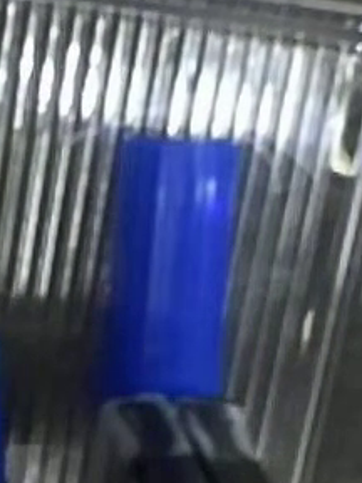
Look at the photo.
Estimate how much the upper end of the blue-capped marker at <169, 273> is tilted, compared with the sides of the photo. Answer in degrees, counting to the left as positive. -5
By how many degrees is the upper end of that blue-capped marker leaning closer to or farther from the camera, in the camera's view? closer by 1°
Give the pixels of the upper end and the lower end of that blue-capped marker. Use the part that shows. <182, 138> and <158, 405>
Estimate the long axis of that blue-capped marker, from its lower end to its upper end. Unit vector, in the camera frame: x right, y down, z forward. (0.08, -1.00, 0.00)
